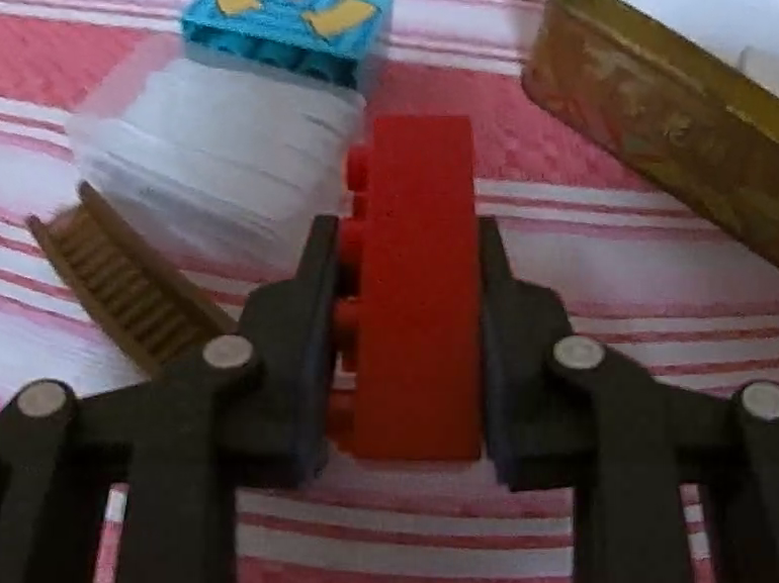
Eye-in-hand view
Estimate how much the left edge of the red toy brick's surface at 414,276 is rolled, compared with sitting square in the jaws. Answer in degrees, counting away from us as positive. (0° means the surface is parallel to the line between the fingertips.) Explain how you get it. Normal (right, down, forward): x=-0.03, y=-0.34, z=-0.94
Line between the fingertips: x=1.00, y=0.01, z=-0.01
Result: 1
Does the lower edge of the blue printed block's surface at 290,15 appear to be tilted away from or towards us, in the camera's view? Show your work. Normal (right, down, forward): x=0.07, y=-0.47, z=-0.88
Result: Towards.
